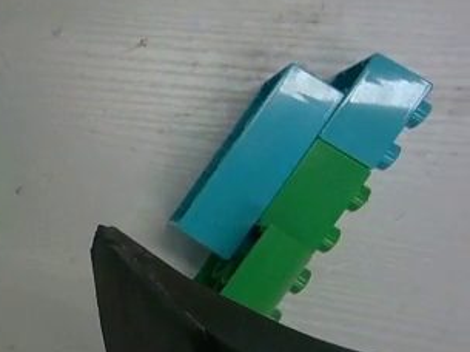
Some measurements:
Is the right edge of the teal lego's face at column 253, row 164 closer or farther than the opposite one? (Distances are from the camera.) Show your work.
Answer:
Normal (right, down, forward): [0.19, -0.04, -0.98]
Result: Farther.
